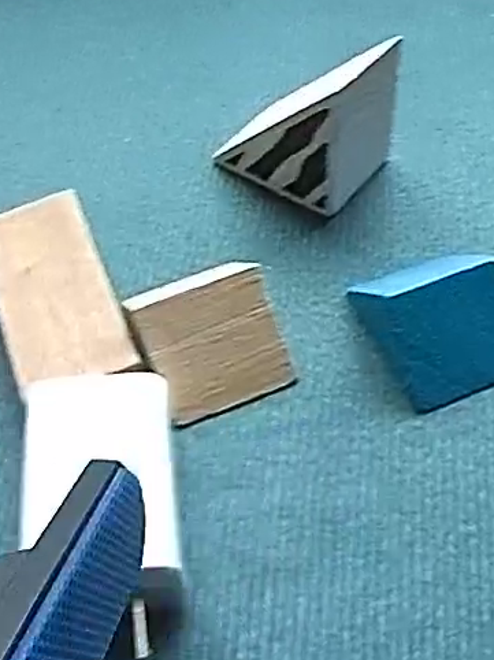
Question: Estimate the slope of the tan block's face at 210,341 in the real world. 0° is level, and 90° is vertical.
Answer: 43 degrees

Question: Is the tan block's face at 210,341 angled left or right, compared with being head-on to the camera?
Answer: right

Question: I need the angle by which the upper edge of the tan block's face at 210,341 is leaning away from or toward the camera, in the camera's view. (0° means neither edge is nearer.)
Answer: 4 degrees toward the camera

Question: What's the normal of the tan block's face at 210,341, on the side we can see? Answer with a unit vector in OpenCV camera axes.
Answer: x=0.21, y=0.05, z=-0.98

